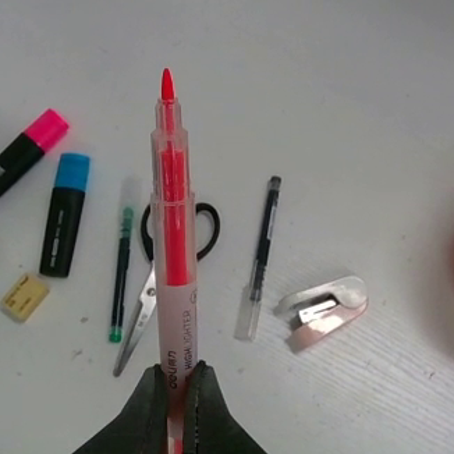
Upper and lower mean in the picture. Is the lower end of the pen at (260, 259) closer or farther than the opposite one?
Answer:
closer
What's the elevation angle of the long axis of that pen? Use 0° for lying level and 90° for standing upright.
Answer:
1°
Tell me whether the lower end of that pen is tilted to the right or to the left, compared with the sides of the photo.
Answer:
left
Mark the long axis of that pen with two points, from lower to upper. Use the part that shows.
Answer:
(244, 340) and (277, 176)
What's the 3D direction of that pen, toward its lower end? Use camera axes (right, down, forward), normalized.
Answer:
(-0.20, 0.91, -0.37)
